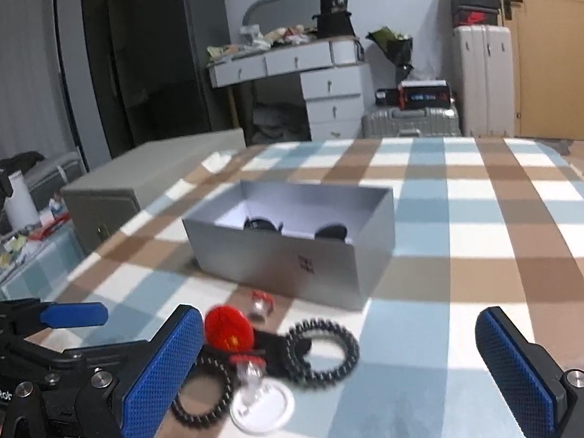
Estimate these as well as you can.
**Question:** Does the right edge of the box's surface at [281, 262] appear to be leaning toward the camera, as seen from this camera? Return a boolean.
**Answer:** True

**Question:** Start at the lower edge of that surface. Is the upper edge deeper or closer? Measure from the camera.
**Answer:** Closer.

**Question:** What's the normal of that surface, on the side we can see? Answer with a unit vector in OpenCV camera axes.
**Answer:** x=-0.51, y=0.46, z=-0.72

